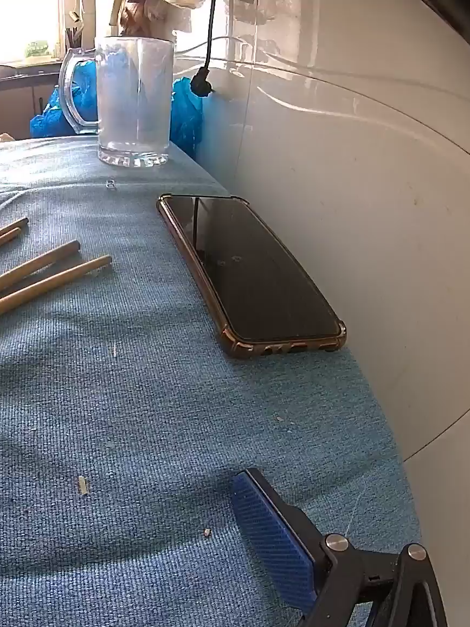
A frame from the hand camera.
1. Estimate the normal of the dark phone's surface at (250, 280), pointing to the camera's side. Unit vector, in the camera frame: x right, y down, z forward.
(0.26, -0.70, -0.66)
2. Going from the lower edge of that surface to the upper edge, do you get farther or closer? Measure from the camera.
farther
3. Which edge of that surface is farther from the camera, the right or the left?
right
